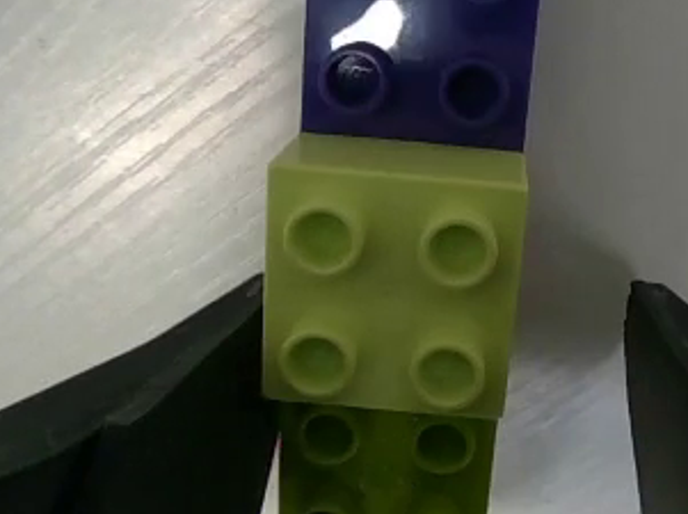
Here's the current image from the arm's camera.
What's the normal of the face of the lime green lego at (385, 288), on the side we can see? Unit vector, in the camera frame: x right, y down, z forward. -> [-0.18, 0.31, -0.94]
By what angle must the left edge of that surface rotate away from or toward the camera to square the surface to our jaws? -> Turn it 1 degree toward the camera.
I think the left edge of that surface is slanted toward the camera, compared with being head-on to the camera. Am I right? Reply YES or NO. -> NO
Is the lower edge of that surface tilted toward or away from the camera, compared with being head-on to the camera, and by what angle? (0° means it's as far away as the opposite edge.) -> 20 degrees away.
